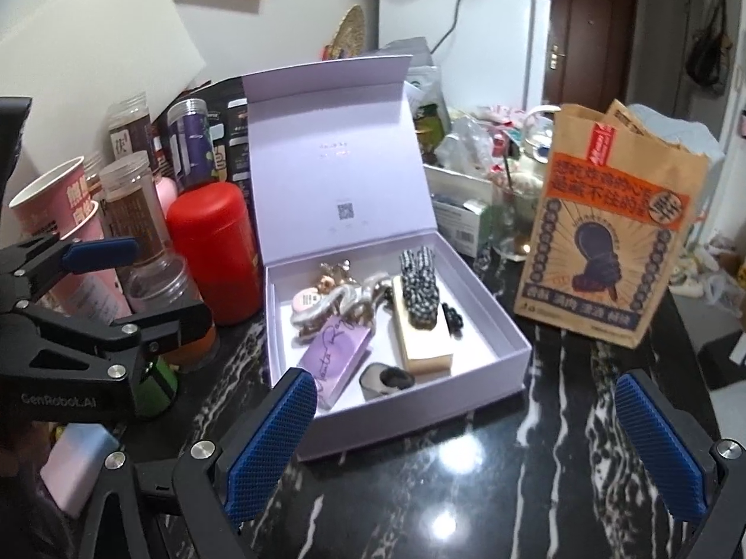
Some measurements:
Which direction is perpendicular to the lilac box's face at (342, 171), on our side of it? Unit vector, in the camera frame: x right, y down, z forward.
(0.12, -0.06, -0.99)
